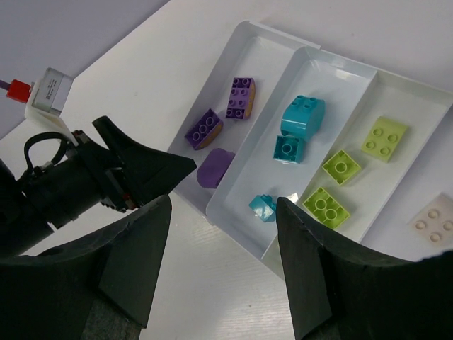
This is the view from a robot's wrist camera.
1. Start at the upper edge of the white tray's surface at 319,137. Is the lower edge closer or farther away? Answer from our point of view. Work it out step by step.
Normal (right, down, forward): (-0.50, -0.13, -0.86)
Result: Closer
